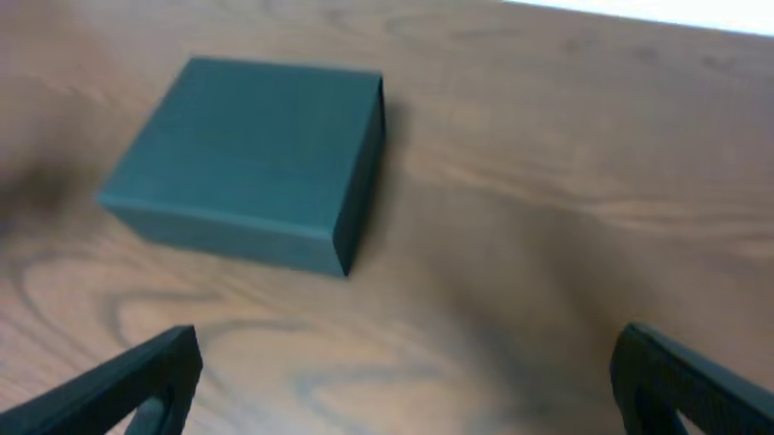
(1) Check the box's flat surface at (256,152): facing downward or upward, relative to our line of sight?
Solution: up
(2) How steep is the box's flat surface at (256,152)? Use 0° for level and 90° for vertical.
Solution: 0 degrees
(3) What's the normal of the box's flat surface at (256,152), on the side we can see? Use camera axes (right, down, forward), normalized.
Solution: [-0.04, -0.52, -0.86]
